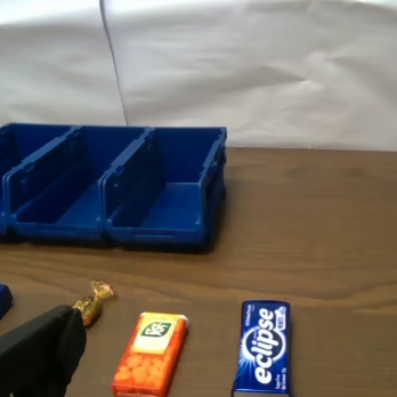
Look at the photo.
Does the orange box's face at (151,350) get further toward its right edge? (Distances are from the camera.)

No.

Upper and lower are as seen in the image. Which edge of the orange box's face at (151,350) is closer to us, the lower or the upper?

Lower.

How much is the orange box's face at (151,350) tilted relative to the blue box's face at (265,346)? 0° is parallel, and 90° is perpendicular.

0 degrees.

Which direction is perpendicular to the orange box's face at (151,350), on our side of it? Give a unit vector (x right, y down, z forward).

x=-0.08, y=-0.85, z=-0.51

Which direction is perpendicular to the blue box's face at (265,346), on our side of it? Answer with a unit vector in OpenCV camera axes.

x=-0.08, y=-0.85, z=-0.51

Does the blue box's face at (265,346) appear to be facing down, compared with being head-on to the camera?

No.

